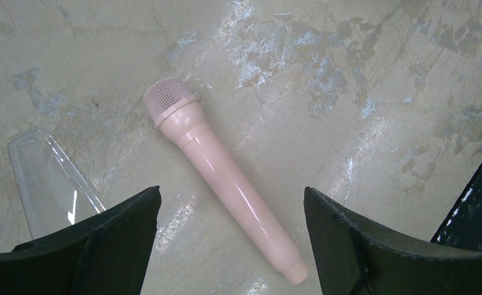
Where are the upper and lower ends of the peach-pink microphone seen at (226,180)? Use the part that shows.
(154,83) and (302,280)

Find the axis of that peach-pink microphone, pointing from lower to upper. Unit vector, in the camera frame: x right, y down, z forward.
x=-0.59, y=-0.80, z=-0.06

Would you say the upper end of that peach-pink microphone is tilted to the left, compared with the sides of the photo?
Yes.

